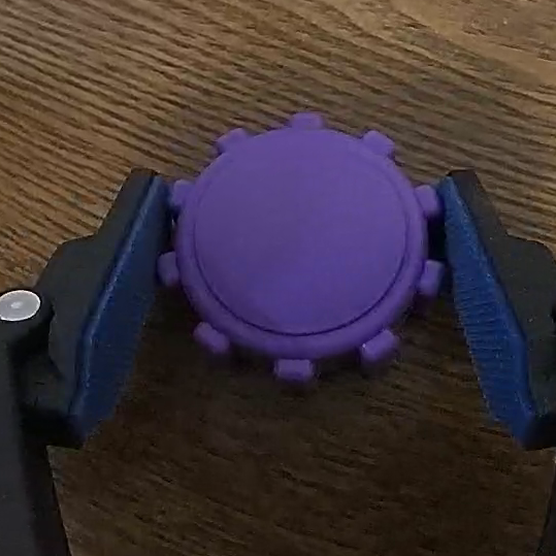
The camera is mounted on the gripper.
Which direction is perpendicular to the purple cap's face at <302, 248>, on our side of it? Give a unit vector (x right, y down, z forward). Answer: (-0.09, -0.22, -0.97)
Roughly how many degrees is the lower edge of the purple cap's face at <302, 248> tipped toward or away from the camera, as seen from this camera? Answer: 15 degrees toward
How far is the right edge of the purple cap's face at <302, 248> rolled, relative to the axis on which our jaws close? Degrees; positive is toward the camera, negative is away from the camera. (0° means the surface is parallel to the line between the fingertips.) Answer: 3
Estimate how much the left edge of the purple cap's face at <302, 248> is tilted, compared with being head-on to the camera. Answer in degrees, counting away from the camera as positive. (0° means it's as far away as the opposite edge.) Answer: 3
